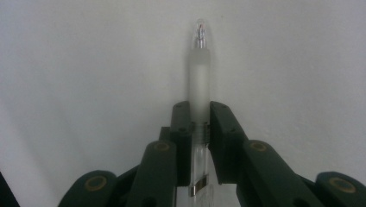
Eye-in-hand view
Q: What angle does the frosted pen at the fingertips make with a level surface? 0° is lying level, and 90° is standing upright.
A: 3 deg
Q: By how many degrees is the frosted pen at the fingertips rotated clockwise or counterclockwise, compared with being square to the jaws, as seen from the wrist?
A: 1 deg CCW
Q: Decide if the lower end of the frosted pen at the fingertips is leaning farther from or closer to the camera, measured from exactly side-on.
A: farther
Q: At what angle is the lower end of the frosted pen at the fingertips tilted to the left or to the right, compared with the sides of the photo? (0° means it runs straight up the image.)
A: 0 deg
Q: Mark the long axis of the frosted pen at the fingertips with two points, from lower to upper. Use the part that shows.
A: (199,206) and (200,20)
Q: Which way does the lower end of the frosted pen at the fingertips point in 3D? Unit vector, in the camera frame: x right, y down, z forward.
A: (0.01, 0.99, 0.16)
